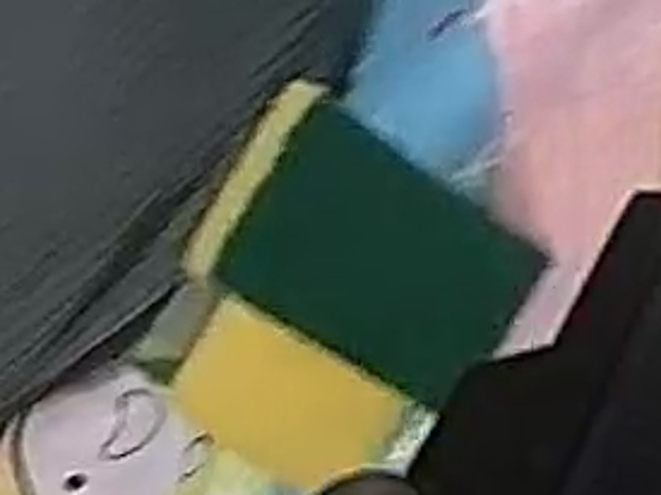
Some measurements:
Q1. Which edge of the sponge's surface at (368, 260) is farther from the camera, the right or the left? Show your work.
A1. Normal (right, down, forward): x=0.26, y=0.26, z=-0.93
Result: The right edge.

